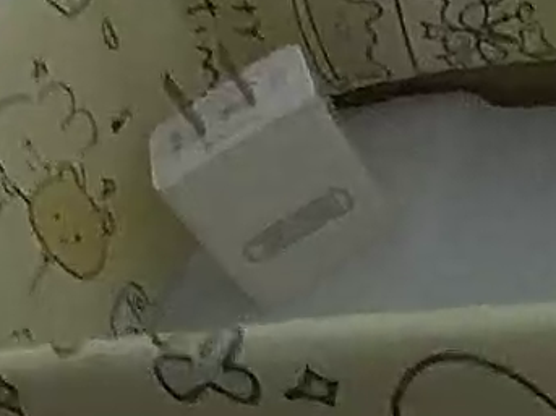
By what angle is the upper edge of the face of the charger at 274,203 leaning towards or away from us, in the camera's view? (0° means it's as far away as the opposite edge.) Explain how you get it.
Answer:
Normal (right, down, forward): [0.19, 0.56, -0.81]
Result: 34 deg towards us
